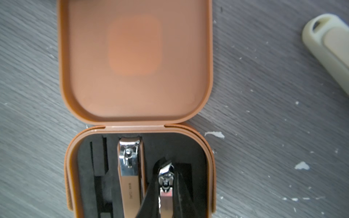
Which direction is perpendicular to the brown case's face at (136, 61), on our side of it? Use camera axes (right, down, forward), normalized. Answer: (-0.01, 0.07, -1.00)
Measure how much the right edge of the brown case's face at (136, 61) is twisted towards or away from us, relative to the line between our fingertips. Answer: 2° towards.
